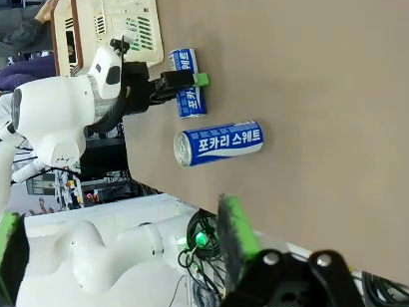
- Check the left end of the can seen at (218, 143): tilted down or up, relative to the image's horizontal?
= down
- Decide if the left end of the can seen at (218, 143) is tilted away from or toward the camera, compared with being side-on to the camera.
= toward
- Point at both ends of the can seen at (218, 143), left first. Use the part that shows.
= (174, 150) and (262, 136)
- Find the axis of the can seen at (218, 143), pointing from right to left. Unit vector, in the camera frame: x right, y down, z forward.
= [-0.91, 0.14, -0.39]
